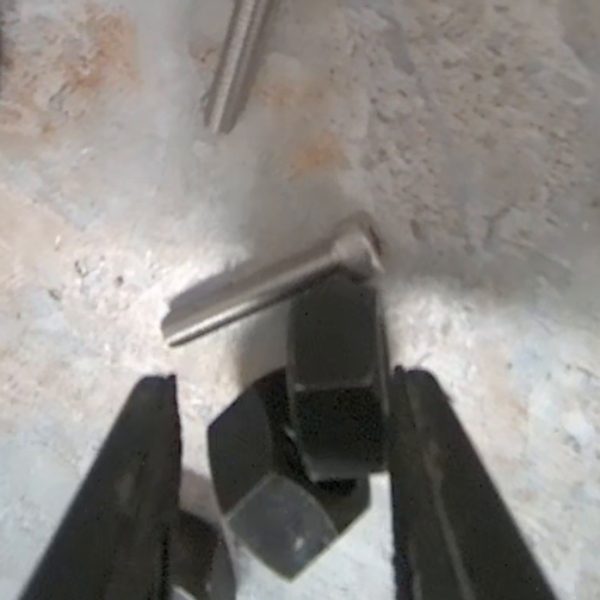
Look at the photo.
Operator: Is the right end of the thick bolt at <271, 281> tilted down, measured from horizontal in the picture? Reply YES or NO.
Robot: NO
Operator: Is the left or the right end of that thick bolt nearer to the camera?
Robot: The right end.
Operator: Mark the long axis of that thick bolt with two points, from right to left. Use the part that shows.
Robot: <377, 236> and <161, 328>
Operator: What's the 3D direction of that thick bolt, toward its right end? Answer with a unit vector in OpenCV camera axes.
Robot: (0.89, -0.32, -0.32)
